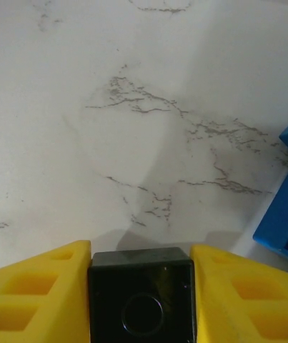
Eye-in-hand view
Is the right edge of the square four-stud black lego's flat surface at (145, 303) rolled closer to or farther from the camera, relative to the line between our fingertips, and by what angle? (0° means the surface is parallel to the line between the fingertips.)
farther from the camera by 4 degrees
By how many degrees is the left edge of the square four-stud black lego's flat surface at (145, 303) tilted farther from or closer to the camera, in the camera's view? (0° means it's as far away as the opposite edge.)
closer to the camera by 5 degrees
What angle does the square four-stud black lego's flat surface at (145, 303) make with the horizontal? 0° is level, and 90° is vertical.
3 degrees
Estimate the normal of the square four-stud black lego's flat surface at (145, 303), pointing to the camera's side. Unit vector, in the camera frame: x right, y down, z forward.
x=0.07, y=0.00, z=-1.00
